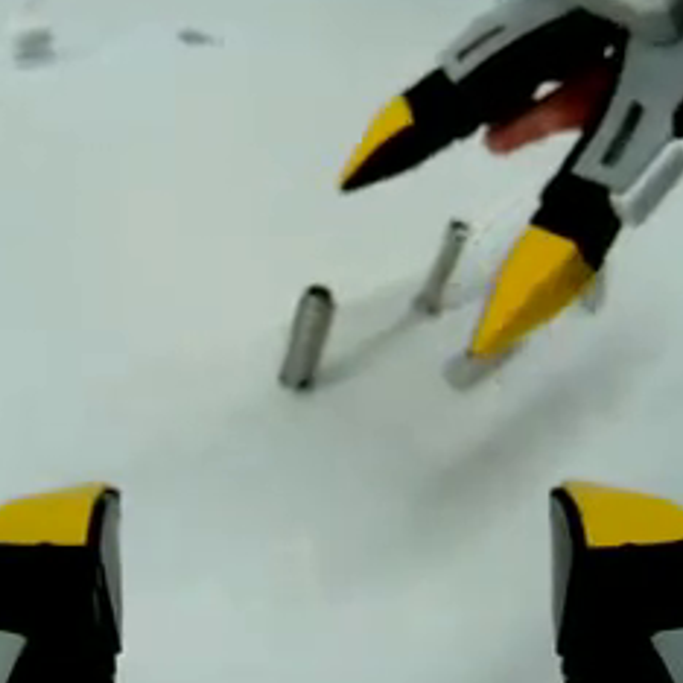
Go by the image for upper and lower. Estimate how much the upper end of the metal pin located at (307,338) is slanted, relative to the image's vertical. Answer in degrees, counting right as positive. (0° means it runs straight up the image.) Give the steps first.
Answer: Ends: upper (322,286); lower (292,390)
Result: 17
